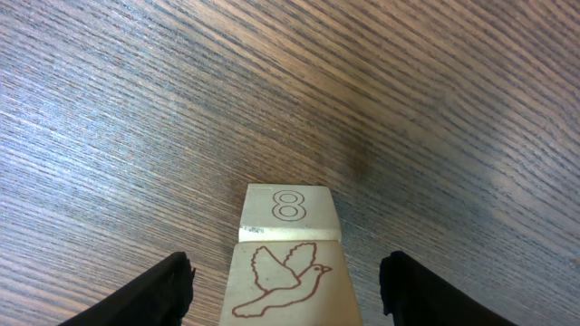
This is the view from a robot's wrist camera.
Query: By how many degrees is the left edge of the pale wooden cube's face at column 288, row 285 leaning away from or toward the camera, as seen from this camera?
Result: Toward by 1 degree
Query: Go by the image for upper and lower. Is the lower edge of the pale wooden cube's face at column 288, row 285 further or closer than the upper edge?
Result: Closer
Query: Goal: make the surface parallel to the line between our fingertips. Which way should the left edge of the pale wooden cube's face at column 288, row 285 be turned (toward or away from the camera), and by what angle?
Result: Turn it away from the camera by 1 degree
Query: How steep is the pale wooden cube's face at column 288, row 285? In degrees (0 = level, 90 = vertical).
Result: 89 degrees
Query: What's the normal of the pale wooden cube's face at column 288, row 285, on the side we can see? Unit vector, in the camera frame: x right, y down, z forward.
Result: [0.02, -0.91, -0.42]
